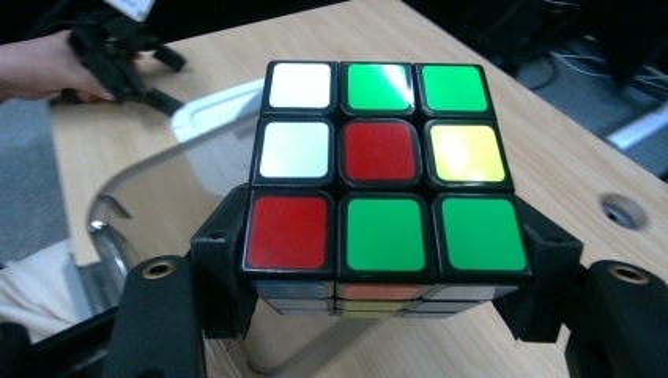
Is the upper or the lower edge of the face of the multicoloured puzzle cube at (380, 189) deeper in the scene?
The upper edge.
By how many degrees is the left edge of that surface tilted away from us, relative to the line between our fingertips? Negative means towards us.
1
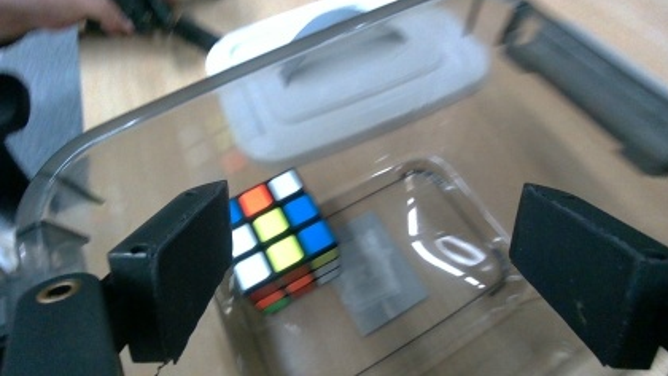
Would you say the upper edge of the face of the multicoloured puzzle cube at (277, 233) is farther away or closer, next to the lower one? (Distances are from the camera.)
Farther away.
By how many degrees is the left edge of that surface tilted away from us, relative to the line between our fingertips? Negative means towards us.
1
